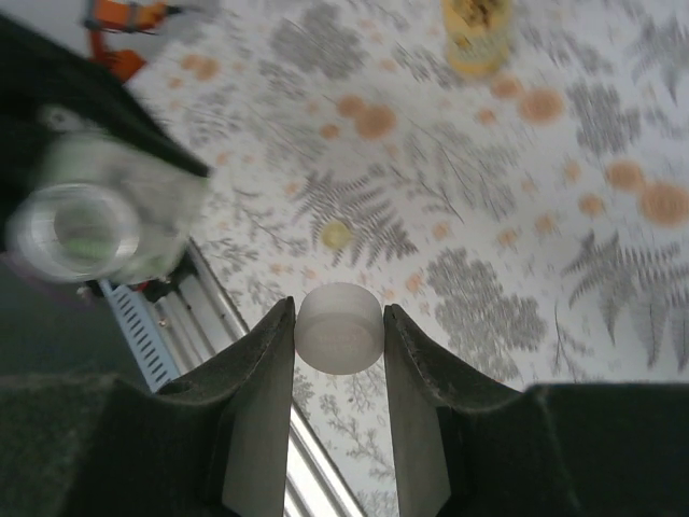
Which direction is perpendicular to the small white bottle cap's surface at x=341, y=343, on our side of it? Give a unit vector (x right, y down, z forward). x=0.00, y=0.45, z=-0.89
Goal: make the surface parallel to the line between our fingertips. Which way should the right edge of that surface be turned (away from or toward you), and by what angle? 0 deg
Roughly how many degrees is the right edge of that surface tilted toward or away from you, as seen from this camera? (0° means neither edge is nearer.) toward by 1 deg
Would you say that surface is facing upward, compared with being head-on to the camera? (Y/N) N
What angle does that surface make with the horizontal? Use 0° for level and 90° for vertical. 48 deg
